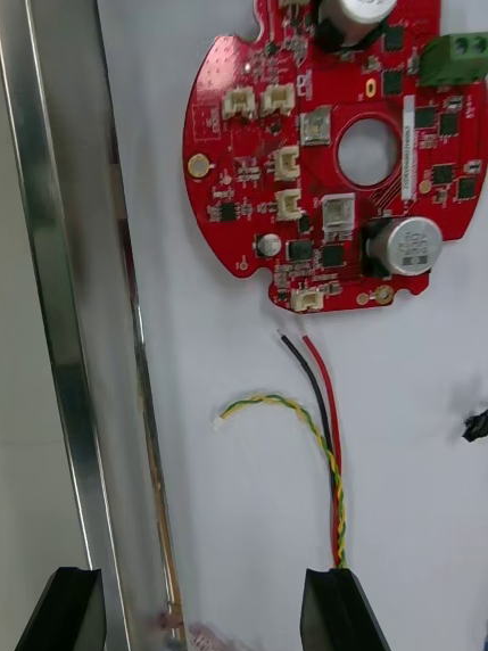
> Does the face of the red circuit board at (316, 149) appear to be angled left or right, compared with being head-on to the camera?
right
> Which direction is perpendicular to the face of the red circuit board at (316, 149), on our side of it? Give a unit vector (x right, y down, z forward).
[0.16, 0.19, -0.97]
